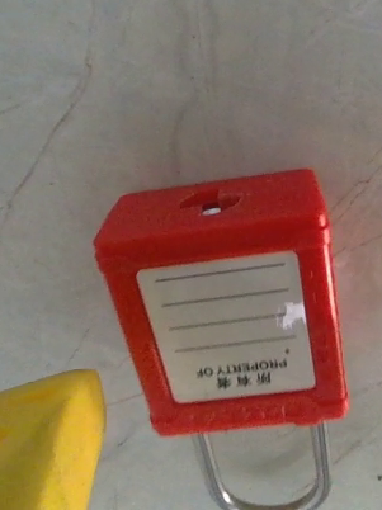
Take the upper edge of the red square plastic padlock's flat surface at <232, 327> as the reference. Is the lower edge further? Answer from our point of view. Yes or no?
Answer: Yes.
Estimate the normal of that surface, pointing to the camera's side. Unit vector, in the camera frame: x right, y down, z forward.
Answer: x=-0.13, y=0.50, z=-0.86
